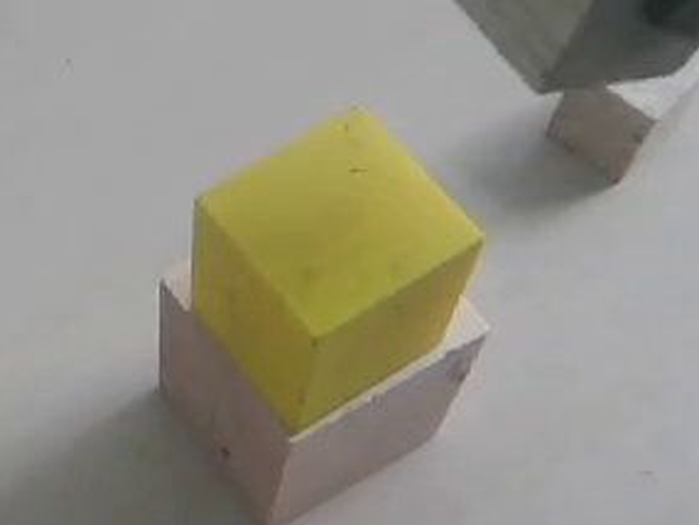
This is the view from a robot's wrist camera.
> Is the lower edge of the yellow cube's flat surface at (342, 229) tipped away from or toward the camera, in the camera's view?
Toward.
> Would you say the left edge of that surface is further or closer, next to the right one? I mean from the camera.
Closer.
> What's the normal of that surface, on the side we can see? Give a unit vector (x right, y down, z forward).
(0.12, -0.55, -0.83)
